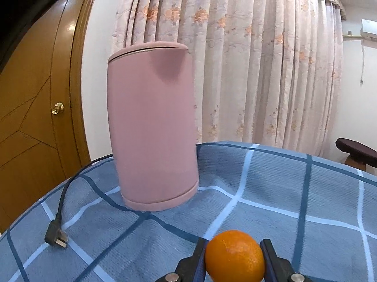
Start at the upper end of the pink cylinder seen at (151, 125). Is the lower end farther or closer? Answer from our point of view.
farther

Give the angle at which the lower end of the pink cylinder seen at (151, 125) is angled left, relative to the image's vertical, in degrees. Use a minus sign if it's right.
-4

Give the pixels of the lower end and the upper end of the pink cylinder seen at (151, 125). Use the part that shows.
(163, 209) and (151, 42)

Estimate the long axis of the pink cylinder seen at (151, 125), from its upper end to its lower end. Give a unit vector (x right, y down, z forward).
[0.05, 0.96, 0.27]

